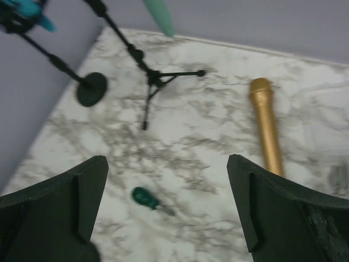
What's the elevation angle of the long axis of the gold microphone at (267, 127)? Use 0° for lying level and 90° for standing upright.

5°

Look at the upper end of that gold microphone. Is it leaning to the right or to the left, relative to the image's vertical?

left

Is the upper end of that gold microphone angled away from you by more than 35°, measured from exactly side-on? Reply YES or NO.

NO

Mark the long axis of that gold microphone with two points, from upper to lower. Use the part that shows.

(258, 78) and (275, 177)

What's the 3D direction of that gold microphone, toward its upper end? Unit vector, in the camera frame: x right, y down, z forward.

x=-0.04, y=-0.96, z=0.29

